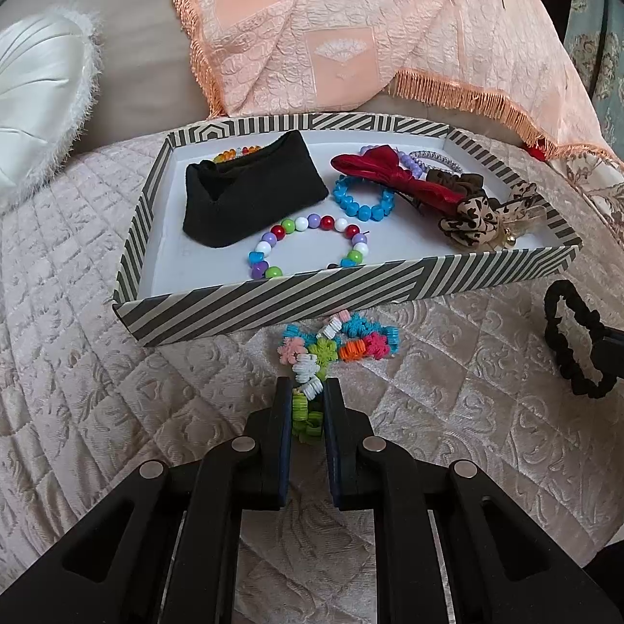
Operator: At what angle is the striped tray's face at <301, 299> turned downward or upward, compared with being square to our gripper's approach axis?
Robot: downward by 43 deg
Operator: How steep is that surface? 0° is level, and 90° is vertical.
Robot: 87 deg
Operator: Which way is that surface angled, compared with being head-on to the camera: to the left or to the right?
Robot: to the right
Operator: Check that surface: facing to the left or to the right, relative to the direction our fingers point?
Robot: to the right
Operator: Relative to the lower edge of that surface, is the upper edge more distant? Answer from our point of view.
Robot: no
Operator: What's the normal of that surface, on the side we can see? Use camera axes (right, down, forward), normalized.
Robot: (0.23, 0.82, -0.53)
